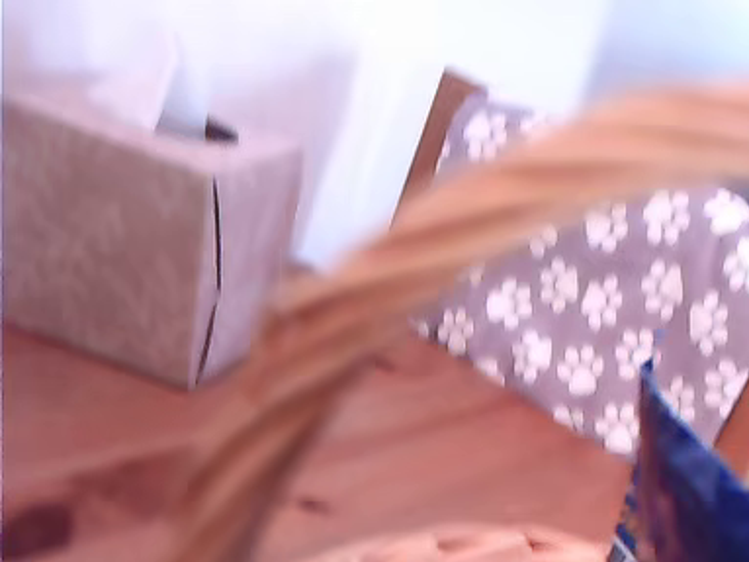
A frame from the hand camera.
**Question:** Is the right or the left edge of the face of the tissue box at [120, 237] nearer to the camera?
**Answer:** Right.

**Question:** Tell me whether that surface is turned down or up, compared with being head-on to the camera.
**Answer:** Down.

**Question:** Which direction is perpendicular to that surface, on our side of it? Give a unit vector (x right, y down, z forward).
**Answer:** (-0.39, 0.28, -0.88)

